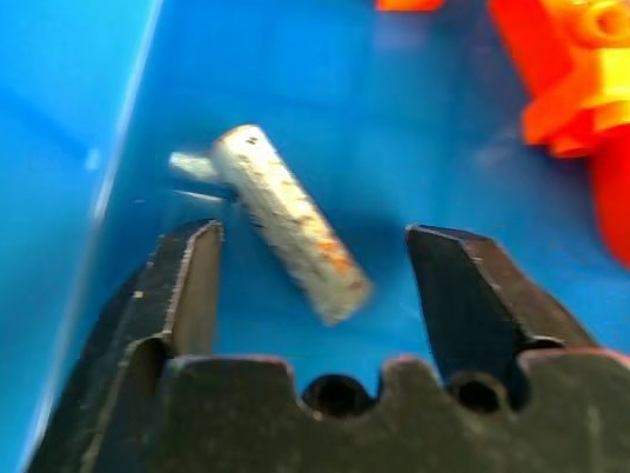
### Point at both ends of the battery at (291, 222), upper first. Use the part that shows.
(229, 131) and (352, 314)

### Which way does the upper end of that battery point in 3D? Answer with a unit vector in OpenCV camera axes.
x=-0.56, y=-0.83, z=0.01

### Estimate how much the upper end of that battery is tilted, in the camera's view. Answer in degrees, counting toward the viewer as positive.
-4

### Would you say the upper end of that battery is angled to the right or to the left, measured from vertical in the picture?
to the left

